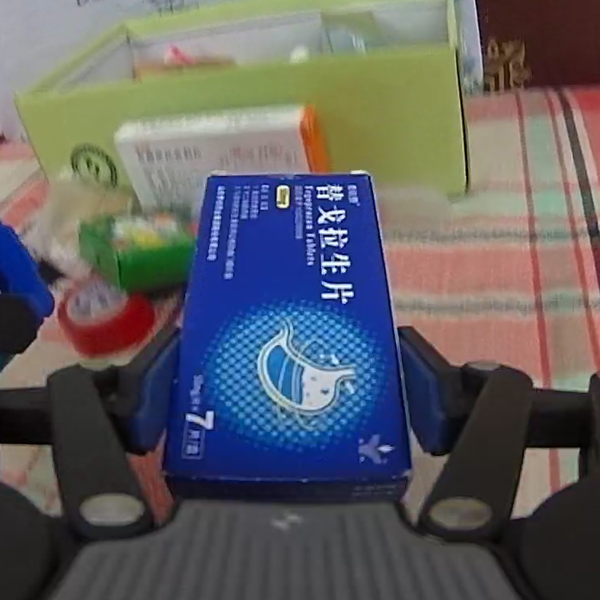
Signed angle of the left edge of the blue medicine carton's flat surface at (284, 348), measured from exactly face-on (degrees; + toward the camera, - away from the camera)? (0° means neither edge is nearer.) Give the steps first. Normal (right, down, forward): [-0.03, -0.64, -0.77]
Result: -3
